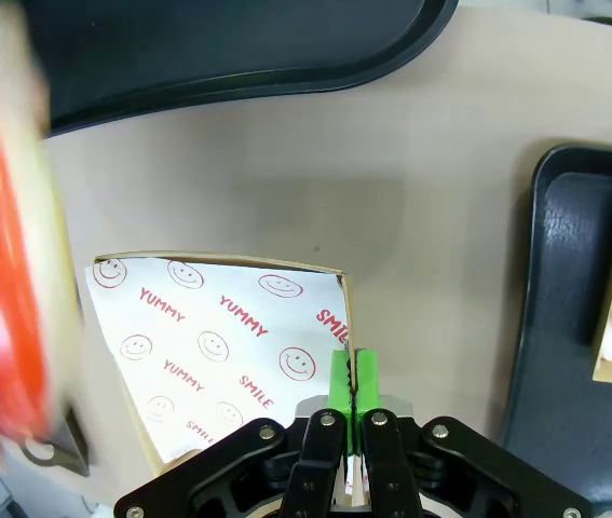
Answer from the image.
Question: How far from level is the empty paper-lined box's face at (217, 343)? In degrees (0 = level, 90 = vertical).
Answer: 7 degrees

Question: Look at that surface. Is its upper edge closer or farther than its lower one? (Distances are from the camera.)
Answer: closer

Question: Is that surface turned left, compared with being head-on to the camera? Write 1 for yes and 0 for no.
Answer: 1

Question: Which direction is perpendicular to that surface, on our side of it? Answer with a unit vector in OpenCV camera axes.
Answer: x=-0.17, y=0.34, z=-0.92

